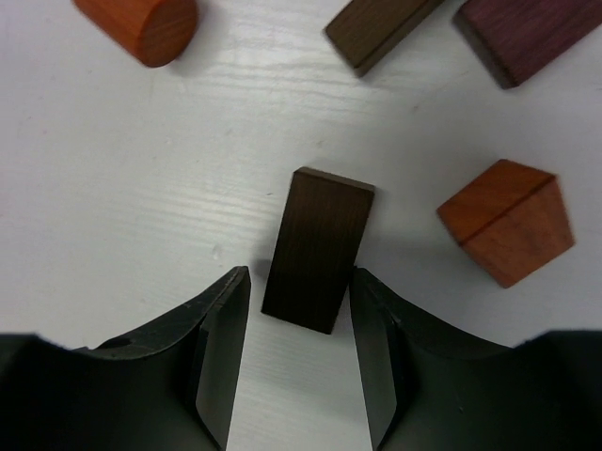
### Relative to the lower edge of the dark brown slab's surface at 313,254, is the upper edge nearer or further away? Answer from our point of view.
Nearer.

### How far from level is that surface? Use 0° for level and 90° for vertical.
1 deg.

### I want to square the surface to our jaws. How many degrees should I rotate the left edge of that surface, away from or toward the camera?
Turn it 11 deg toward the camera.

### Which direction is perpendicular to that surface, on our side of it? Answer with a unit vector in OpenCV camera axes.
(-0.19, 0.25, -0.95)

